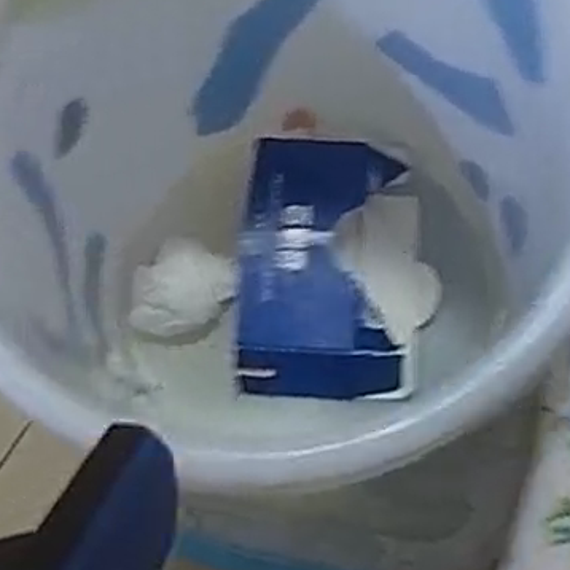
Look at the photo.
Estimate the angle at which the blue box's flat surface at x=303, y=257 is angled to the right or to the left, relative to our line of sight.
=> Left by 2°.
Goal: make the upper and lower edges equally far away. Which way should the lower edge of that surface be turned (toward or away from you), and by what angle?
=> Turn it away from me by 21°.
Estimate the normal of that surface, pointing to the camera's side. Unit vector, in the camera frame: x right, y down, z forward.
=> (-0.06, -0.33, -0.94)
